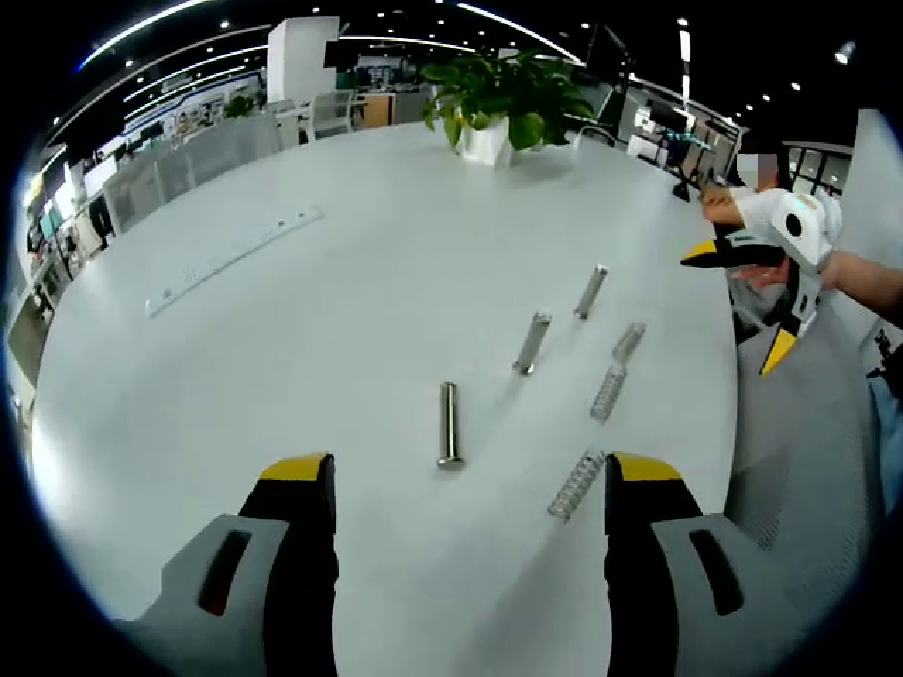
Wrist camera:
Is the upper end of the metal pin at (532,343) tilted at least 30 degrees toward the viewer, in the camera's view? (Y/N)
Y
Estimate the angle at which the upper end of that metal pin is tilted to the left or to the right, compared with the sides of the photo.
21 degrees right
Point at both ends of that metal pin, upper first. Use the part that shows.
(543,312) and (520,374)
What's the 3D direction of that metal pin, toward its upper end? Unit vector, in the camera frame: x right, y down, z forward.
x=0.05, y=-0.66, z=-0.75
